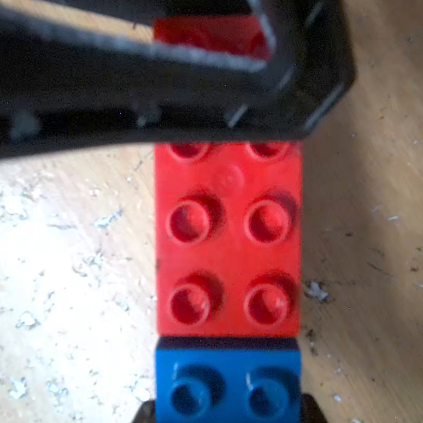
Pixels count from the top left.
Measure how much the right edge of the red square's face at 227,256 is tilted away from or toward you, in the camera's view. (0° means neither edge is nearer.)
0 deg
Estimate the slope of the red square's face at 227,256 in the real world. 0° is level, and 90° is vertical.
1 deg
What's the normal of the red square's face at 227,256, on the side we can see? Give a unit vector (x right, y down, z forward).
x=-0.04, y=0.06, z=-1.00
